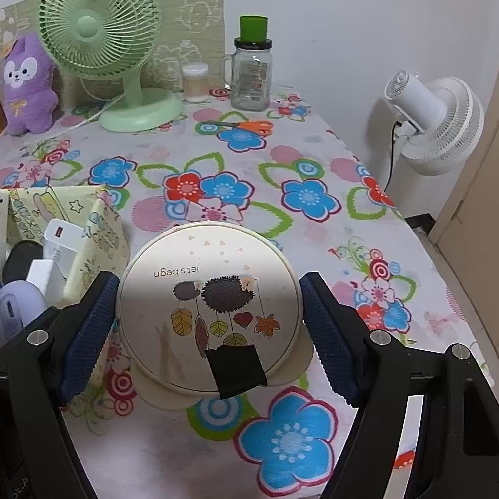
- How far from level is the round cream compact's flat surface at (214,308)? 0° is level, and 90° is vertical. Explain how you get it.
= Normal (right, down, forward): (0.09, -0.46, -0.88)
Up: (0.07, -0.62, -0.78)
Result: 11 degrees.
